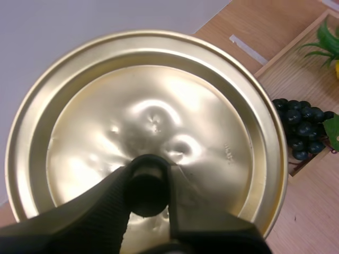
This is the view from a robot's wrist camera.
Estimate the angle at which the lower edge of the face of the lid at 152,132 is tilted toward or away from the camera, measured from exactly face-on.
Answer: 2° toward
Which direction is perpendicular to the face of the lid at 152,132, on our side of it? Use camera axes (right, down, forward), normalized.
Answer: x=0.03, y=-0.07, z=-1.00
